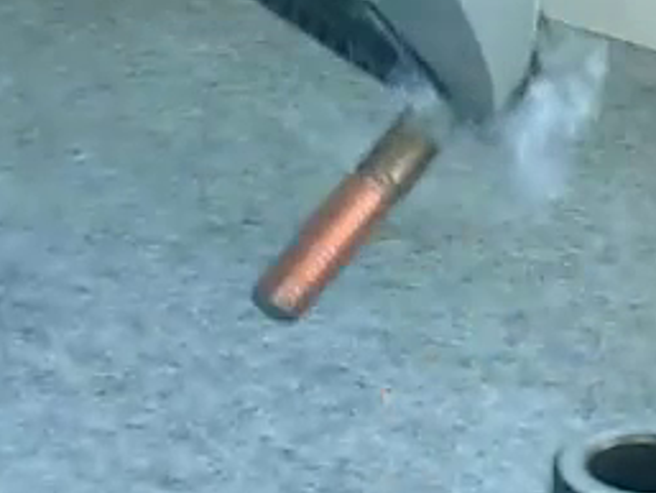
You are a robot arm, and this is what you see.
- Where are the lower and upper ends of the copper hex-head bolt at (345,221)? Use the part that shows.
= (268,314) and (421,130)
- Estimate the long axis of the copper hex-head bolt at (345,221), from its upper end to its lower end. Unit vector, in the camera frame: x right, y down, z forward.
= (-0.59, 0.74, -0.31)
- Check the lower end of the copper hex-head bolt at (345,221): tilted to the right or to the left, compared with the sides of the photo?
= Left.
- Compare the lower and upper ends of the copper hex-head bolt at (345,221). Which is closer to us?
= Lower.
